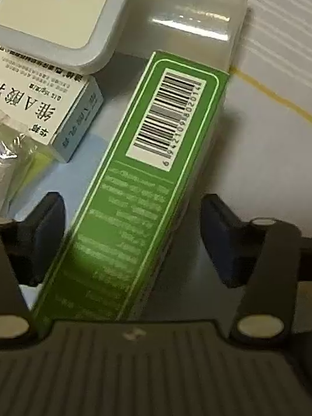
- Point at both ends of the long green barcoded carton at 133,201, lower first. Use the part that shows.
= 71,342 and 192,58
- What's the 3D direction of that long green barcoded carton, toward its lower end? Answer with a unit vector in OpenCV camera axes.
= x=-0.36, y=0.90, z=-0.24
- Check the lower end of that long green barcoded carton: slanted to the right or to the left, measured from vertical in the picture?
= To the left.
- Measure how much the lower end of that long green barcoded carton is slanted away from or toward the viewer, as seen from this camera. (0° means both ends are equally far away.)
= 15° toward the viewer.
